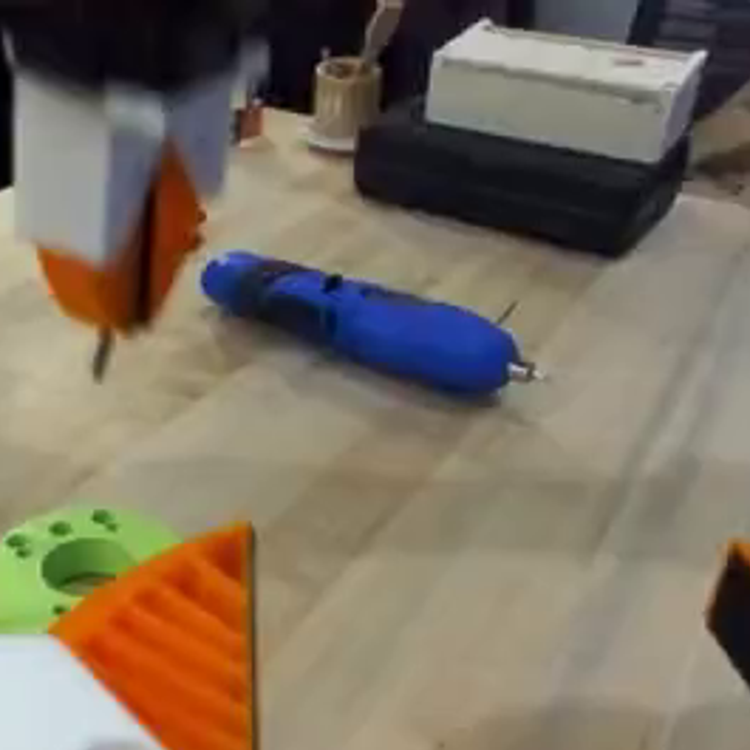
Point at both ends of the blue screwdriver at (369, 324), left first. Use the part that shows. (203, 270) and (538, 379)
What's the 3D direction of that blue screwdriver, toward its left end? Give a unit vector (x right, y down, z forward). (-0.84, -0.30, 0.44)
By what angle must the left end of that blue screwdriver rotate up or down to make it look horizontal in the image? Turn it down by 18 deg.
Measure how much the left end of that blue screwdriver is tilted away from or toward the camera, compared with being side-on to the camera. Away by 28 deg.
